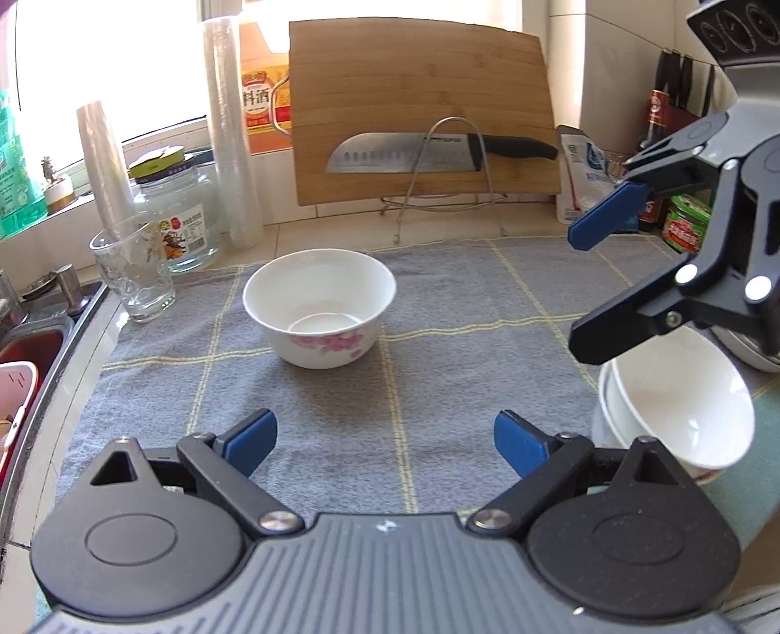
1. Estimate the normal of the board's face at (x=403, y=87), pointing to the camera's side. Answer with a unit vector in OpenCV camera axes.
[0.19, 0.24, -0.95]
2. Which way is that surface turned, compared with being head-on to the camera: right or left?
Right.
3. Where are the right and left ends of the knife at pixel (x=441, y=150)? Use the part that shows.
(x=558, y=152) and (x=324, y=161)
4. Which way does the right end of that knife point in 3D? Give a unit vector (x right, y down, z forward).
[0.99, -0.14, 0.09]
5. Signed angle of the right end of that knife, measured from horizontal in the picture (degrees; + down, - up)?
-2
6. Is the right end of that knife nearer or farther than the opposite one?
Farther.
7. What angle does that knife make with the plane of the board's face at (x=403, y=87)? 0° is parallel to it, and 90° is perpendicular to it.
4°.
